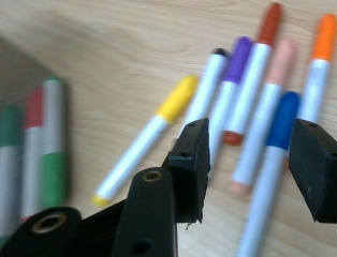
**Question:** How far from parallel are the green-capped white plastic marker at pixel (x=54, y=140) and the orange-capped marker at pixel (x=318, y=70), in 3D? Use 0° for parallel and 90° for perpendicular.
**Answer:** 33°.

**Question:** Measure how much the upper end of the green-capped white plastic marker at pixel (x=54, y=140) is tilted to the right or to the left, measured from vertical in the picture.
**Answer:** 0°.

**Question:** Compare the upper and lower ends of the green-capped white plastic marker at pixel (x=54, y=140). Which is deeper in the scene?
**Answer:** Upper.

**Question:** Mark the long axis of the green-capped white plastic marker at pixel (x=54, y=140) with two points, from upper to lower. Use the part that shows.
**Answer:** (x=54, y=76) and (x=53, y=206)

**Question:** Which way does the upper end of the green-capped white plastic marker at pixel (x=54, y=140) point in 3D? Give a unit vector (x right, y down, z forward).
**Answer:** (-0.17, -0.90, 0.41)

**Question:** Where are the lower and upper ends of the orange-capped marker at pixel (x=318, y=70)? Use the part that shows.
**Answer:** (x=307, y=121) and (x=330, y=14)

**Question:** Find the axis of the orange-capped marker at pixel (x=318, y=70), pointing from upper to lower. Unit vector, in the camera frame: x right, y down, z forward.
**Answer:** (-0.32, 0.94, -0.14)

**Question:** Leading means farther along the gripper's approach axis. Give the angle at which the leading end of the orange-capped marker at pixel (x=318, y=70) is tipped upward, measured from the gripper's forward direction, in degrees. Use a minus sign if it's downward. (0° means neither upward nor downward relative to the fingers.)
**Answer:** 59

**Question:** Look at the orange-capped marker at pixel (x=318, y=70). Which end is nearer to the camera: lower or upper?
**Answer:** Lower.

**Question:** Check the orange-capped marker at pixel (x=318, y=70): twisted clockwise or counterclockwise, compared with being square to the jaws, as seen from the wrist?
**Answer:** CW.

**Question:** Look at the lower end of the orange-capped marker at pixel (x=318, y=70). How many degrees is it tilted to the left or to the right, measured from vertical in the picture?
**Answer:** 12° left.

